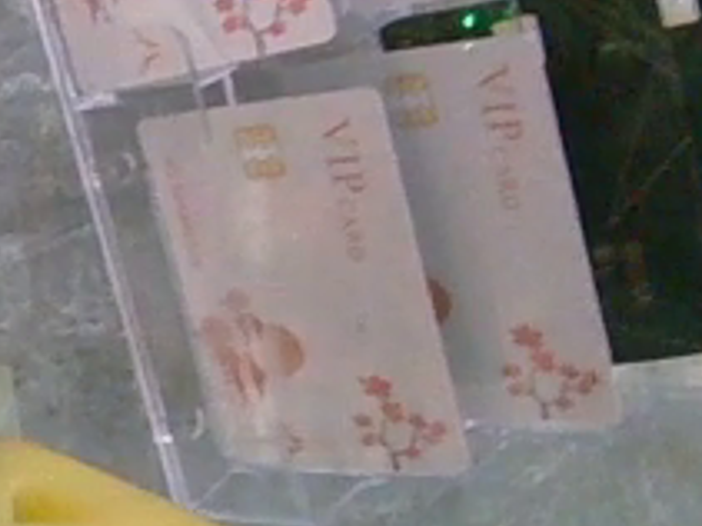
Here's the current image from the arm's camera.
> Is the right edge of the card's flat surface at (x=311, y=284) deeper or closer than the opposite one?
closer
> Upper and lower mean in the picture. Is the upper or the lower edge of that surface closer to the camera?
upper
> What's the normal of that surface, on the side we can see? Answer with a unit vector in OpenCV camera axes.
[-0.27, 0.41, -0.87]
